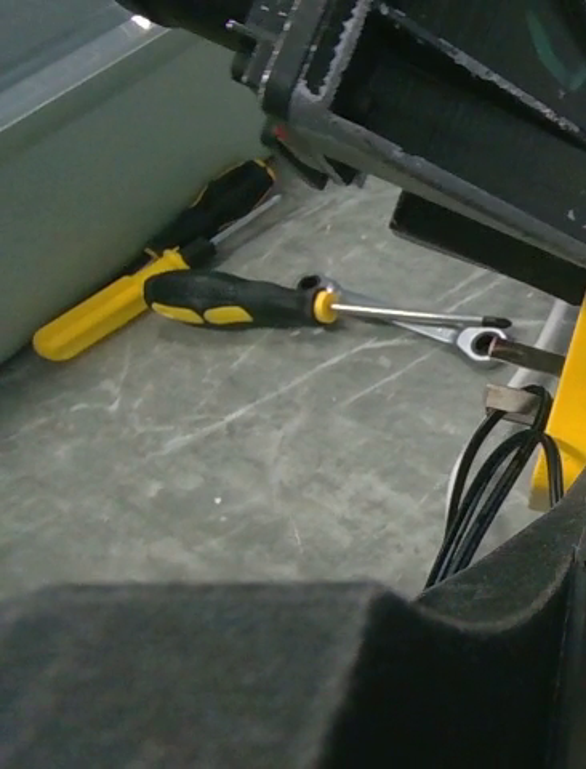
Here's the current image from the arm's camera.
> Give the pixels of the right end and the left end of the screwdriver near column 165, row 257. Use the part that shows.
column 270, row 167 and column 46, row 359
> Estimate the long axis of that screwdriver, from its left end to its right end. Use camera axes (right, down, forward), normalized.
[0.61, -0.77, 0.19]
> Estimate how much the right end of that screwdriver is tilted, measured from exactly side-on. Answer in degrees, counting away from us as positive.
13
